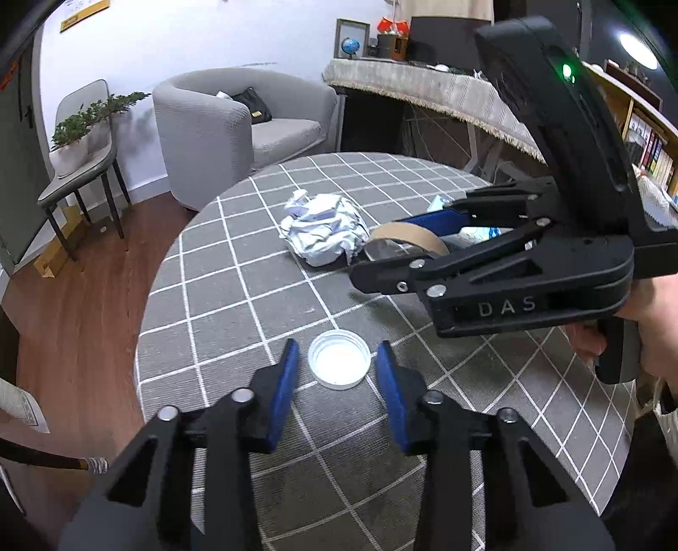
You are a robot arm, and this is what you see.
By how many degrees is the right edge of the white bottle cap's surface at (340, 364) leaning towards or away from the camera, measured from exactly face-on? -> away from the camera by 6 degrees
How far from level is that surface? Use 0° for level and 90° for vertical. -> 6 degrees
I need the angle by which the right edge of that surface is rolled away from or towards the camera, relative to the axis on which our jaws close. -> away from the camera by 4 degrees
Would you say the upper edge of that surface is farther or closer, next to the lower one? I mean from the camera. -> farther
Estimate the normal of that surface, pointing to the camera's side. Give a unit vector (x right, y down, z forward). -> (0.10, -0.60, -0.80)
